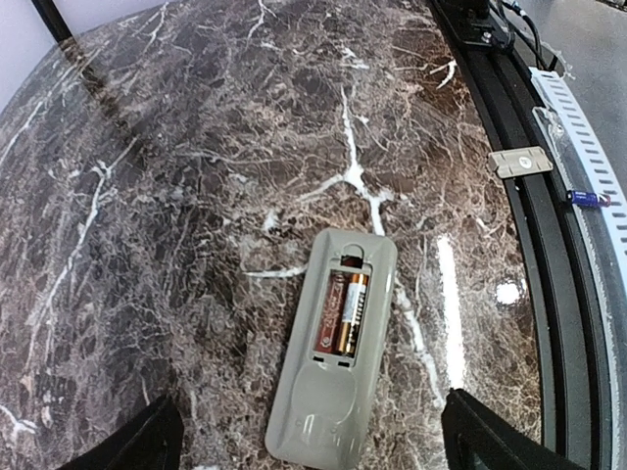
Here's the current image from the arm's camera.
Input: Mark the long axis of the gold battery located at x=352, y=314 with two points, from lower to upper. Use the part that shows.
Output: x=344, y=355 and x=359, y=273
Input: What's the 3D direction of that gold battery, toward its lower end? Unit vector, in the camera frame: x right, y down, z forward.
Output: x=-0.20, y=0.88, z=-0.43
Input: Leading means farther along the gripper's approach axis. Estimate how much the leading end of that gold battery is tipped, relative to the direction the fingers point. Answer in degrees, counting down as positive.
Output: -40
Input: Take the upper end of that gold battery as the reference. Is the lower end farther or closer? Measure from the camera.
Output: Closer
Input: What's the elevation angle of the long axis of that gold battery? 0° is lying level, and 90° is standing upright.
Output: 0 degrees
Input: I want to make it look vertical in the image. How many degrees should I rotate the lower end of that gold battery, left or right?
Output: Turn it right by 10 degrees
